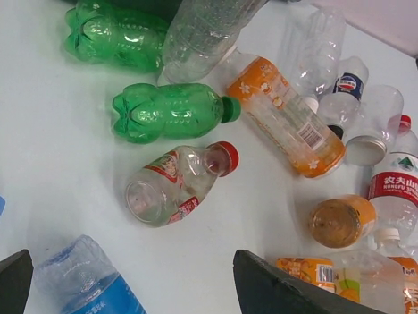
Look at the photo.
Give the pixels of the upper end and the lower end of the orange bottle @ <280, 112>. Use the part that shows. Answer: <229, 55> and <331, 170>
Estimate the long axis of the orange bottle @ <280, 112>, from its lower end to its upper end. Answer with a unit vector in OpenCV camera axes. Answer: x=-0.68, y=-0.71, z=-0.18
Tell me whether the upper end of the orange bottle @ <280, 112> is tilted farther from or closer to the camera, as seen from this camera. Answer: closer to the camera
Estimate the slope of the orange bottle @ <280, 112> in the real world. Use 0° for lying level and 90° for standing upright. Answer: 1 degree
